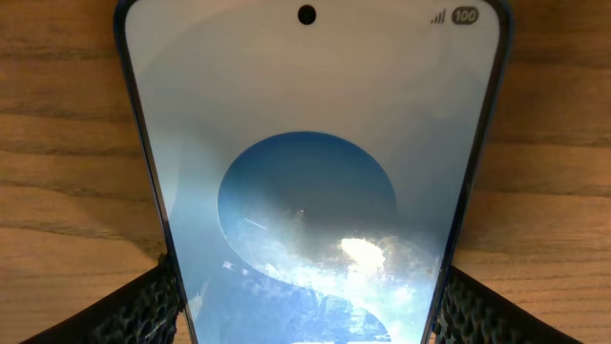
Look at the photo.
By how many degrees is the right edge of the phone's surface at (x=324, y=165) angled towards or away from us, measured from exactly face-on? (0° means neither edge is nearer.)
0 degrees.
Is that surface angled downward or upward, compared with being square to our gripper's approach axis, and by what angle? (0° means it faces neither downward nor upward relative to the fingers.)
2 degrees upward.
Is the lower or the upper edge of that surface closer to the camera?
The upper edge.
